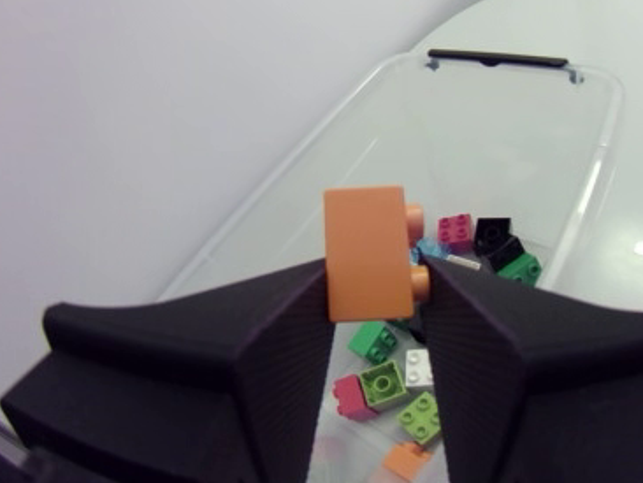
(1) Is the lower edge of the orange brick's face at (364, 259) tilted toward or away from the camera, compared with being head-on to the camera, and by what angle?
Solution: Toward by 2 degrees
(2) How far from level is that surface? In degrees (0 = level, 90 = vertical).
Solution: 39 degrees
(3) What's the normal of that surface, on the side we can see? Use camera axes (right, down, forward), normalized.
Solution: (-0.07, -0.09, -0.99)
